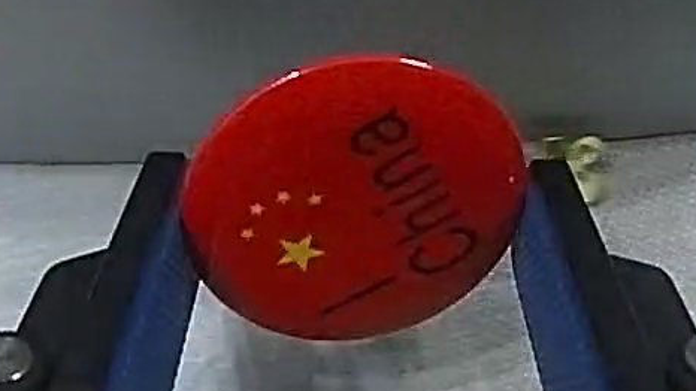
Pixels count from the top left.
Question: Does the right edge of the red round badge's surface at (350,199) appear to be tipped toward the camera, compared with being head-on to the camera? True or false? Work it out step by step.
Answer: Normal (right, down, forward): (0.13, 0.54, -0.83)
Result: False.

